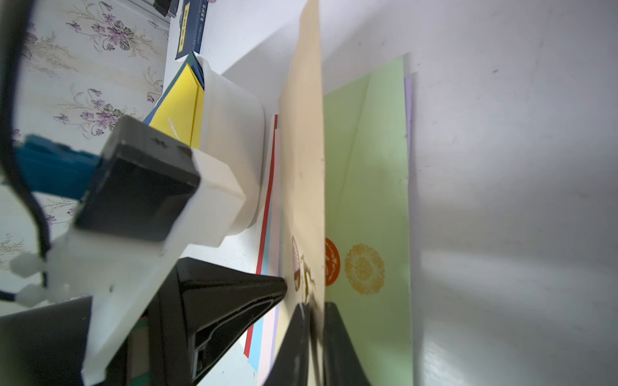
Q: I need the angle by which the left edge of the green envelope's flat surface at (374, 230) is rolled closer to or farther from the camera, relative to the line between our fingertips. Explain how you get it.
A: Normal (right, down, forward): [-0.69, -0.08, -0.72]
Line between the fingertips: [1.00, 0.01, -0.01]
Result: 43° farther
